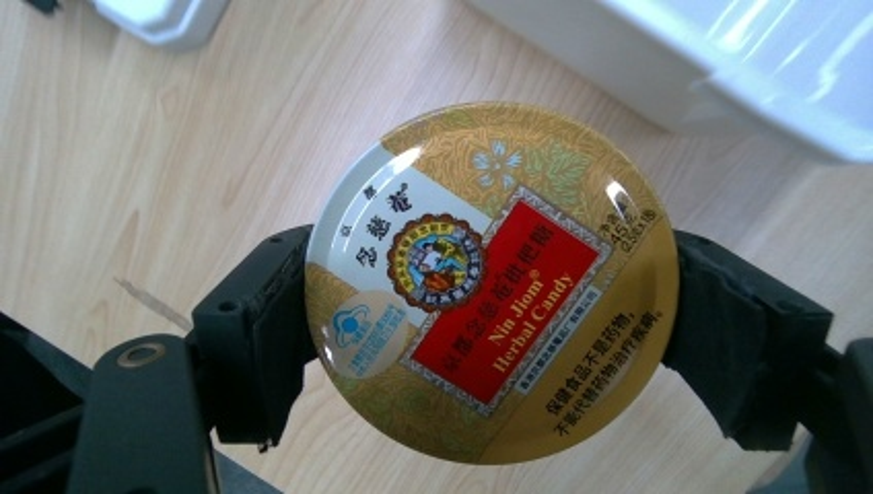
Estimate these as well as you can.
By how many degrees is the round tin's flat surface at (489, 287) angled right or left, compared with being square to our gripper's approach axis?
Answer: left by 2°
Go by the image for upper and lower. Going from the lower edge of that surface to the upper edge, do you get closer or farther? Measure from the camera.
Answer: closer
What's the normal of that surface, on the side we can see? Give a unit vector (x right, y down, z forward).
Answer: (-0.04, 0.14, -0.99)
